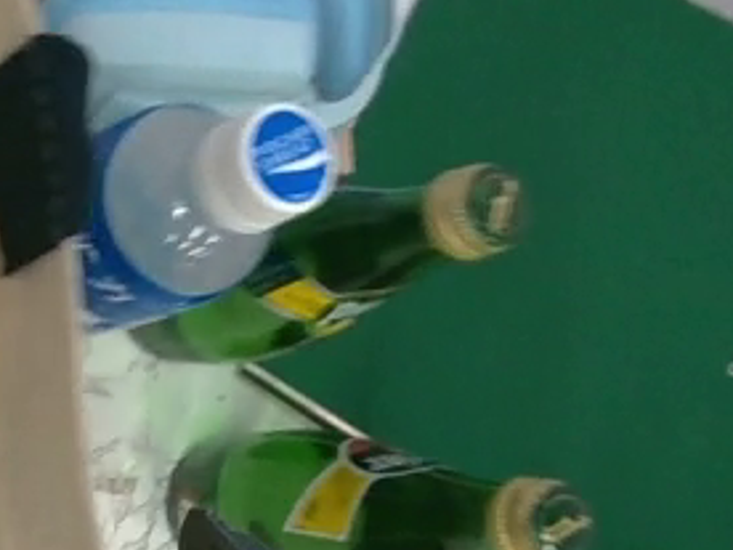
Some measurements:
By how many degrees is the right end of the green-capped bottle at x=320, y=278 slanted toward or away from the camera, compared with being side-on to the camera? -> toward the camera by 44 degrees
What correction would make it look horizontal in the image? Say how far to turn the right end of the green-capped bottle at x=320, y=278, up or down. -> turn it down by 27 degrees
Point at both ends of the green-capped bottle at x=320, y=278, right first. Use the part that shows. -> x=515, y=177 and x=148, y=368
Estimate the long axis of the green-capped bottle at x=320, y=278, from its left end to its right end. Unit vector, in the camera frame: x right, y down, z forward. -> x=0.68, y=-0.35, z=-0.65
